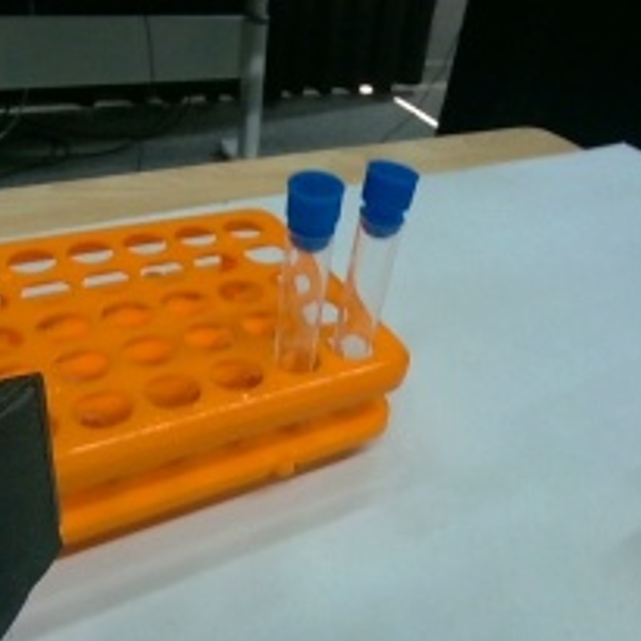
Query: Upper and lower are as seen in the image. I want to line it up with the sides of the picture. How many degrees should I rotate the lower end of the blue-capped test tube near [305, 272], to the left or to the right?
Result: Turn it to the right by 8 deg
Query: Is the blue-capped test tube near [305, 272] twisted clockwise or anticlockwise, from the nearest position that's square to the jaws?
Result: Clockwise
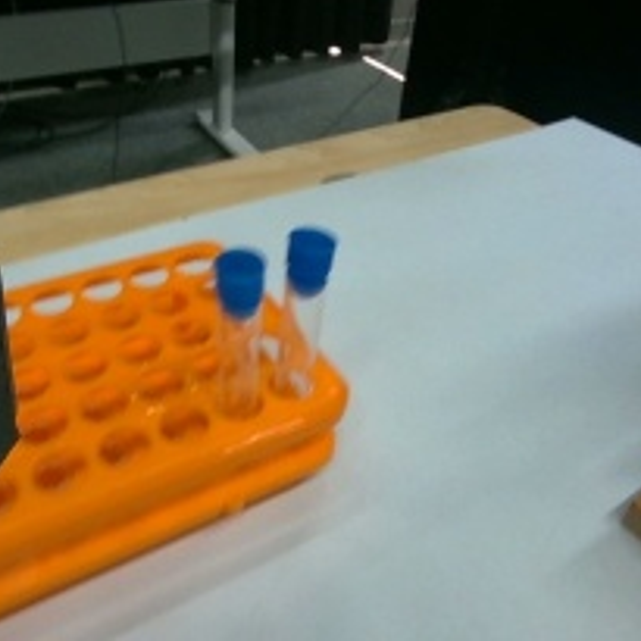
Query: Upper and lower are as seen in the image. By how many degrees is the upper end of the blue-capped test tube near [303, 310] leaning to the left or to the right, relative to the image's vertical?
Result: To the right by 7 deg
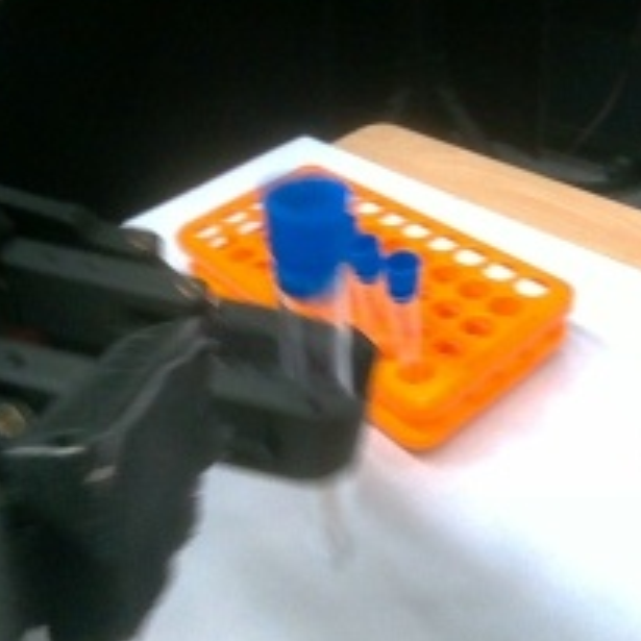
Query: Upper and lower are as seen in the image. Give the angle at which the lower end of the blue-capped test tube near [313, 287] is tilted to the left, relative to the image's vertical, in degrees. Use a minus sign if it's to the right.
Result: -3
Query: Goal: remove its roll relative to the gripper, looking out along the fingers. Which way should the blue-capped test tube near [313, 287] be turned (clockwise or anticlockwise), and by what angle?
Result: 0 deg
